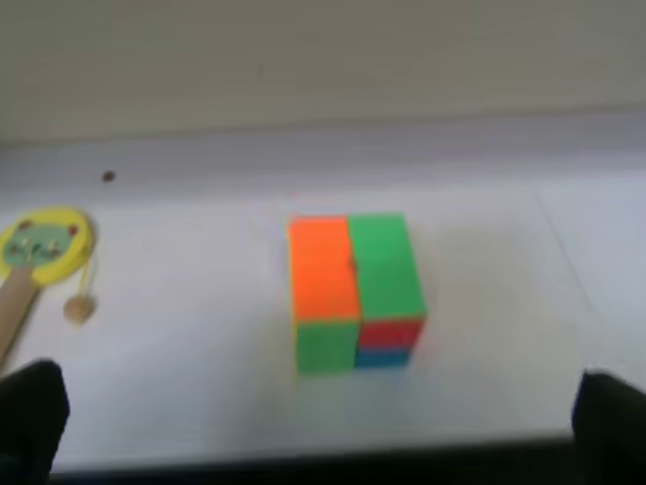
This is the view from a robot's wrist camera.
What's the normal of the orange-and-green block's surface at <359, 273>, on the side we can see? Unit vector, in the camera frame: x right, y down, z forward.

(0.05, -0.61, -0.79)

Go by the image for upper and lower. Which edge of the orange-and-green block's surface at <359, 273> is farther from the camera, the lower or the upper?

Upper

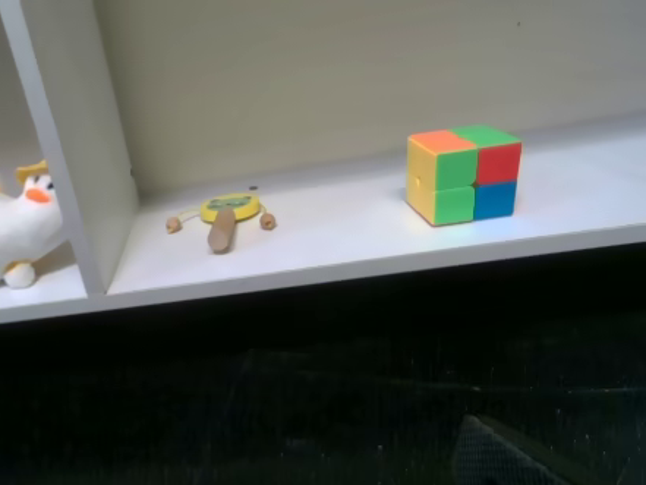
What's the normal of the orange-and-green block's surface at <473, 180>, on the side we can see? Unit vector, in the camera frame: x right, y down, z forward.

(0.20, 0.43, -0.88)

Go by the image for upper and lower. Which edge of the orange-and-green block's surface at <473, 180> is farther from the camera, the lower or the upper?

Lower

